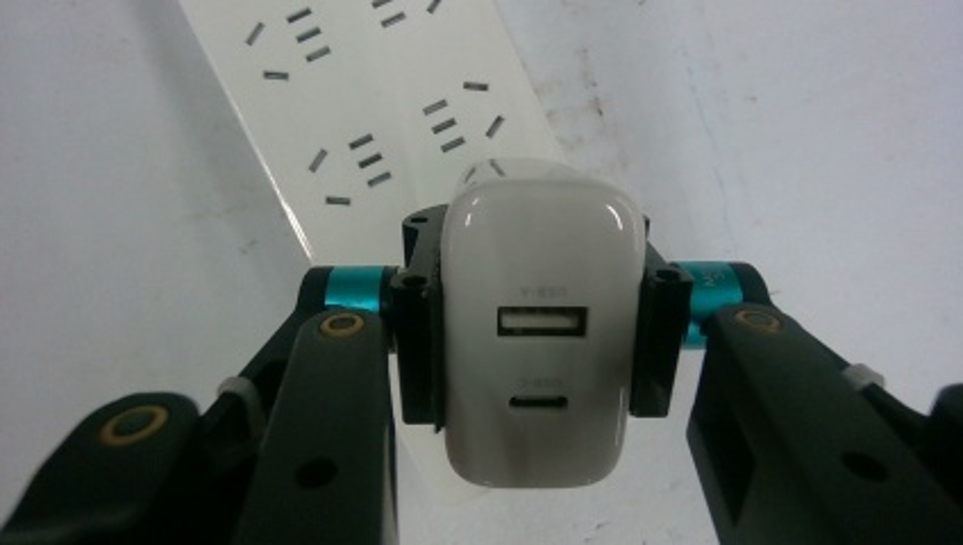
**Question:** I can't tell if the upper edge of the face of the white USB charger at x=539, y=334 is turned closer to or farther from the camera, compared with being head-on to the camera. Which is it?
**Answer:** Closer to the camera.

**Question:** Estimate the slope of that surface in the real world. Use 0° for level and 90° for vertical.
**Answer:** 11°.

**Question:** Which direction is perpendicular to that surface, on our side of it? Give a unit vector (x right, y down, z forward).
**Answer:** (0.00, 0.24, -0.97)

